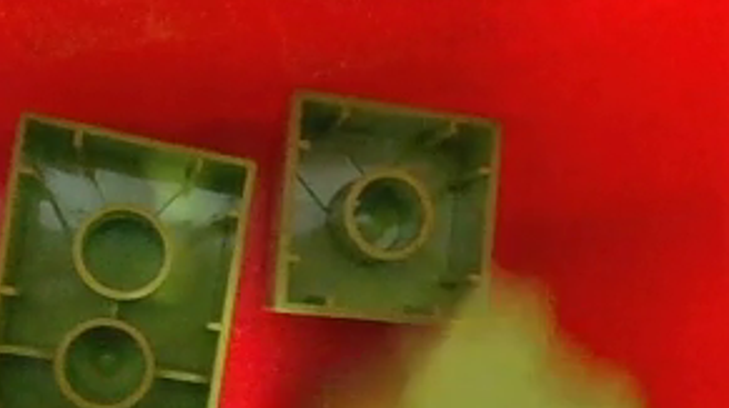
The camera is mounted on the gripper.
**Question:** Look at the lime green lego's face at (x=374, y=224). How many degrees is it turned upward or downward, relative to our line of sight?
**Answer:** downward by 1°

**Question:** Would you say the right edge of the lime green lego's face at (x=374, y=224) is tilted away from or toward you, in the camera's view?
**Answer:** away from me

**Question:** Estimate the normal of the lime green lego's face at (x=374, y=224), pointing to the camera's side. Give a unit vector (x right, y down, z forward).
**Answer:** x=0.16, y=0.00, z=-0.99

